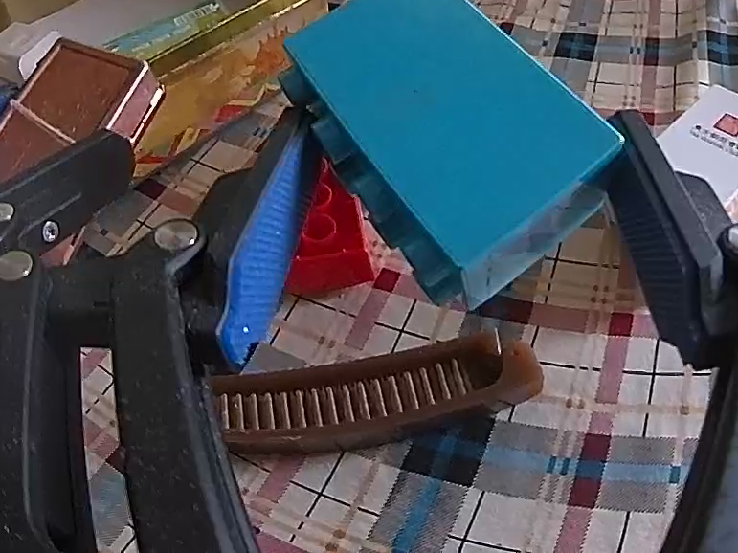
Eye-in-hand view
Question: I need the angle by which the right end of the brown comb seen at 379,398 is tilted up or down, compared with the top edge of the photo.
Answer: 13° up.

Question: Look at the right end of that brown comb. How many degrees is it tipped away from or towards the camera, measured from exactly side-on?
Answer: 6° towards the camera.

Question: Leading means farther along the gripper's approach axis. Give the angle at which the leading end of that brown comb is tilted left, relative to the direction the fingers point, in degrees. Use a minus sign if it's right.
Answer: -74

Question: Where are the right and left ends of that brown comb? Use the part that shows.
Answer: 535,351 and 219,425

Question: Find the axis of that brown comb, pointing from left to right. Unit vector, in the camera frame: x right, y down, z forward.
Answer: [0.96, -0.27, -0.06]

